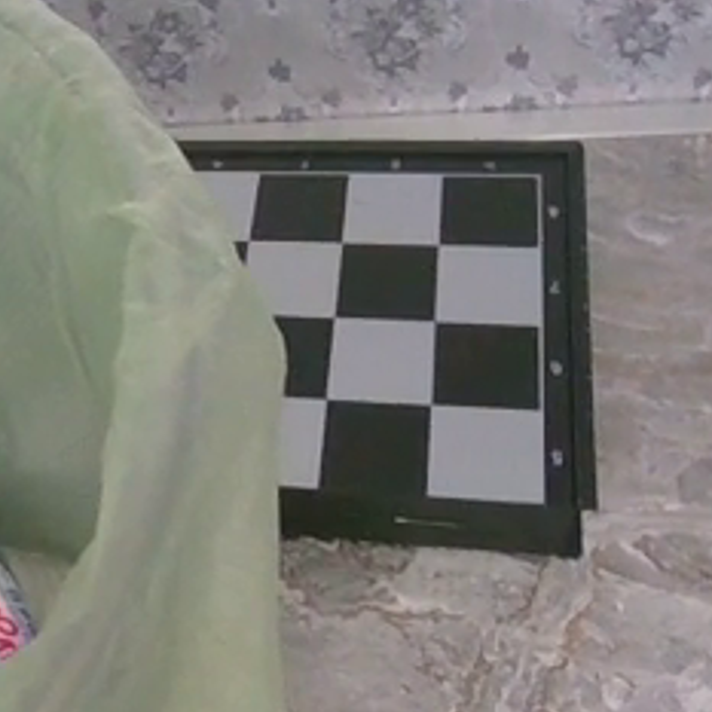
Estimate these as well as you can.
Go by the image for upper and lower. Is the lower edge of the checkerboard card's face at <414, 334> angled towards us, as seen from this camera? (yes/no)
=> yes
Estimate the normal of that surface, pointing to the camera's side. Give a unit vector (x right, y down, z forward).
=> [-0.01, -0.57, -0.82]
